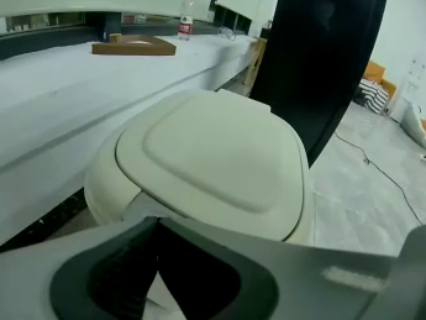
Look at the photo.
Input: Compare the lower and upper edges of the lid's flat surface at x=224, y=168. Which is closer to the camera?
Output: Lower.
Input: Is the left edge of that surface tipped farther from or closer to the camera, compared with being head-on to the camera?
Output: Closer.
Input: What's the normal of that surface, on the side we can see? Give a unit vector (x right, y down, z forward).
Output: x=0.35, y=-0.67, z=-0.66
